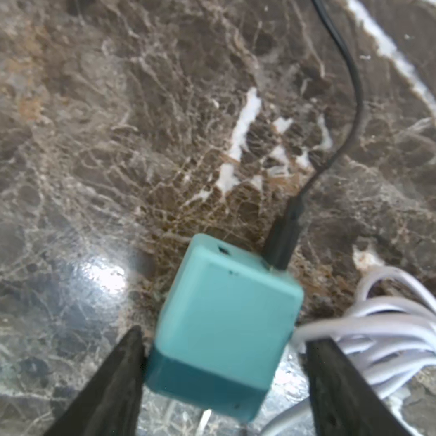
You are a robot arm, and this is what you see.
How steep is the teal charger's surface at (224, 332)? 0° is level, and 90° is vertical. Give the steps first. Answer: Normal (right, down, forward): (0.12, 0.13, -0.98)
Up: (0.09, 0.19, -0.98)
Result: 4°
